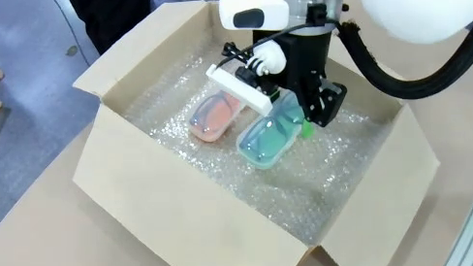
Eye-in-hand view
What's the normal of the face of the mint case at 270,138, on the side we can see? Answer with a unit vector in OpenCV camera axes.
[0.04, -0.22, -0.97]
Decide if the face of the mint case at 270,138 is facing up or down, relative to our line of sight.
Up
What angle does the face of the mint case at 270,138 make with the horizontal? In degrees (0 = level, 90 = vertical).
17°
